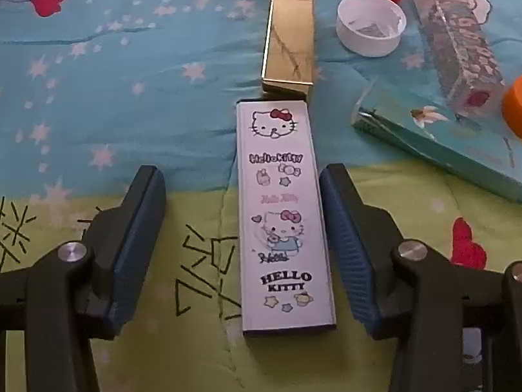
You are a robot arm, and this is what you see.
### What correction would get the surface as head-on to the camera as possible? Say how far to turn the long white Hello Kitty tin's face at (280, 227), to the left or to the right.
turn it left by 4°

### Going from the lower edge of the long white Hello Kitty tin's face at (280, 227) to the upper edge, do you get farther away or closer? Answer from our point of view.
farther away

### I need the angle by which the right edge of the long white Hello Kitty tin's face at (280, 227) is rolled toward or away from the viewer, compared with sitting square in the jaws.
toward by 2°

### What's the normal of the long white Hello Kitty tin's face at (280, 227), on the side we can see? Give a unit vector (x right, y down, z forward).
[0.02, -0.42, -0.91]

